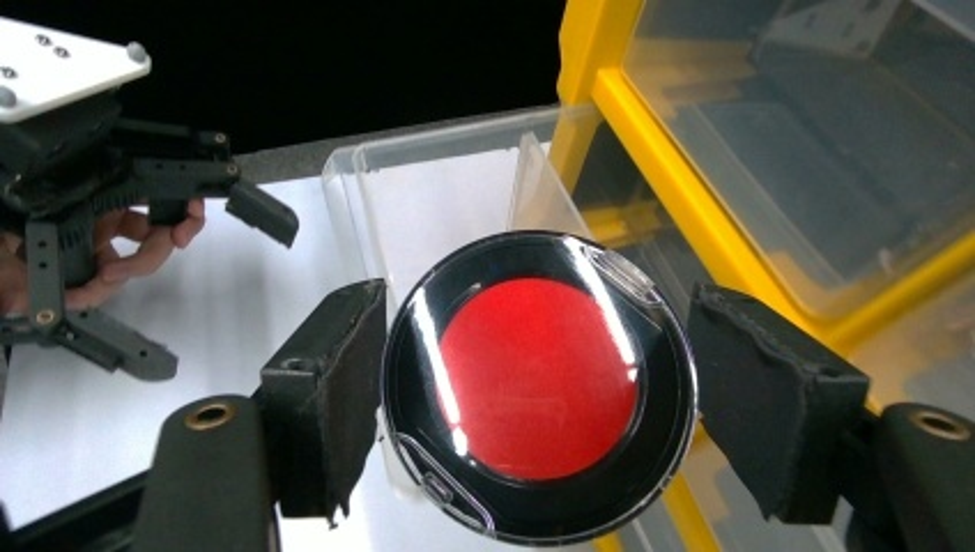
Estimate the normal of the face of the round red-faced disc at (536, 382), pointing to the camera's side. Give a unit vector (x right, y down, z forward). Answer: x=-0.01, y=-0.37, z=-0.93
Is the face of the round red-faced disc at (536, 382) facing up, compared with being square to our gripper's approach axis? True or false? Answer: True.
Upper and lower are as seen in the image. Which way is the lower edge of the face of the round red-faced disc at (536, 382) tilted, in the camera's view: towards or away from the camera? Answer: Towards the camera.
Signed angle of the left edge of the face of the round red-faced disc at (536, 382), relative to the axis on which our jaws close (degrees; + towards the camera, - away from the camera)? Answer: -1
